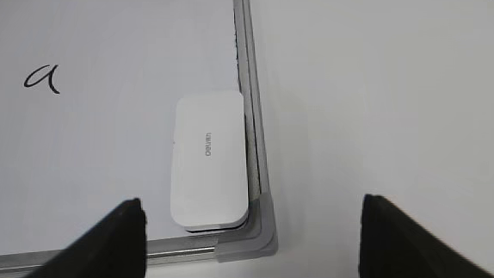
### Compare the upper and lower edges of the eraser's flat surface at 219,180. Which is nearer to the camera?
lower

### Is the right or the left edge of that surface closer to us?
right

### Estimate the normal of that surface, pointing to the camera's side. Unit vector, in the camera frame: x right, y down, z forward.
(-0.12, -0.61, -0.79)

